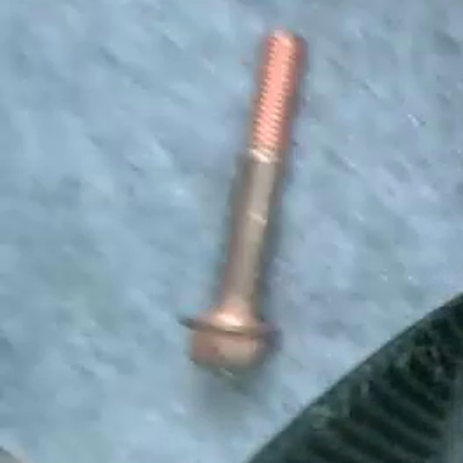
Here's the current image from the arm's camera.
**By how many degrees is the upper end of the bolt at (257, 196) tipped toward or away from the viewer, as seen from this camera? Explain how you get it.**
Ends: upper (287, 31); lower (226, 371)
Axis, lower to upper (right, down, forward): x=0.15, y=-0.99, z=-0.08
Result: Toward by 2°

